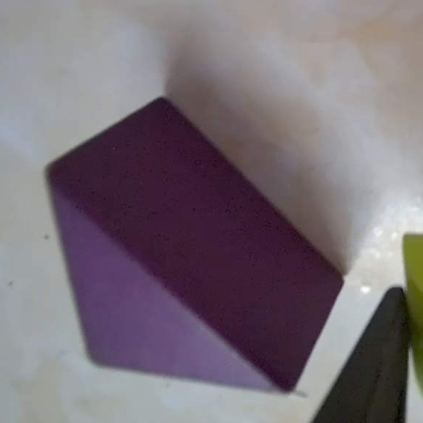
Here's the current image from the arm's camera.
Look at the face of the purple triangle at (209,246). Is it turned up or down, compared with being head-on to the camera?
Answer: Up.
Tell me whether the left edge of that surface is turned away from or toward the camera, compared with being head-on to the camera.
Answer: Toward.
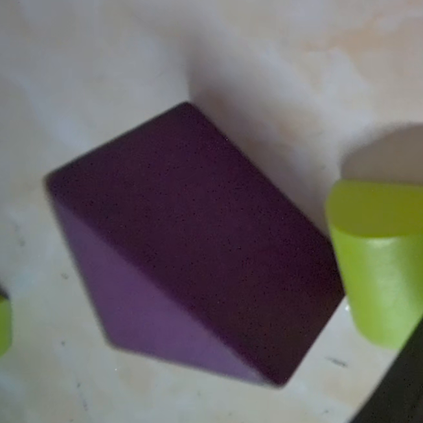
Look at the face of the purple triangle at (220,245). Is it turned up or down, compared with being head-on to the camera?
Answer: Up.
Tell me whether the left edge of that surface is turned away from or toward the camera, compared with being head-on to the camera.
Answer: Toward.
